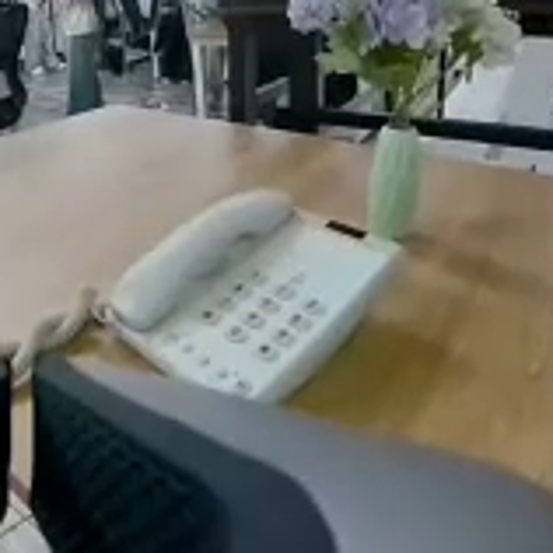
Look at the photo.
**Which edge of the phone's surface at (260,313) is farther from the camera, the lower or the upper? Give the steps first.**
Normal (right, down, forward): (-0.09, -0.72, -0.68)
Result: Upper.

